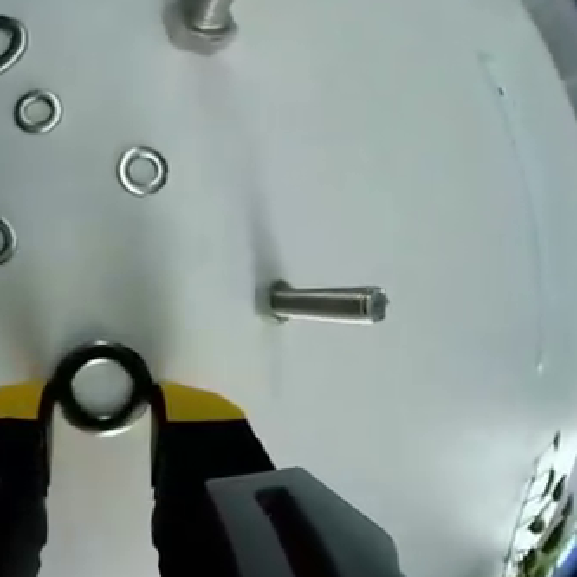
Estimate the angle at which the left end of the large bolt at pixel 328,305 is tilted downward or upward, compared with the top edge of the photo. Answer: 2° up.
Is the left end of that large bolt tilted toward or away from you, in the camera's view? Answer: Away.
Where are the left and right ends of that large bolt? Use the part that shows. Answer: 268,301 and 387,306
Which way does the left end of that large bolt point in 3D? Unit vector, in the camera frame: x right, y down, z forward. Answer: [-0.50, 0.00, 0.86]
